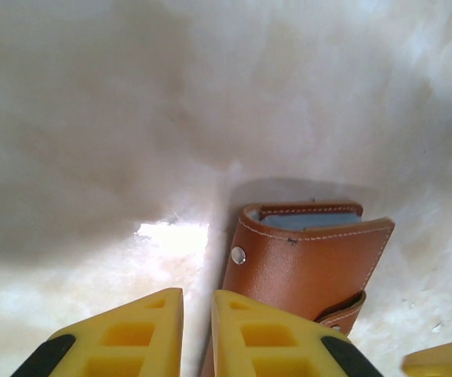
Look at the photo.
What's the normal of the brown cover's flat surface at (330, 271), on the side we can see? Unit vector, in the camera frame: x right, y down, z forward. (0.50, 0.38, -0.77)
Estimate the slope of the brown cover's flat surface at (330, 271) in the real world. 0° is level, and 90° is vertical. 3 degrees
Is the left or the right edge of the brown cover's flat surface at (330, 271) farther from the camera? The right edge
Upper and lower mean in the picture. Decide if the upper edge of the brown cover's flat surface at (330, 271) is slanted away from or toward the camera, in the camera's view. Toward the camera
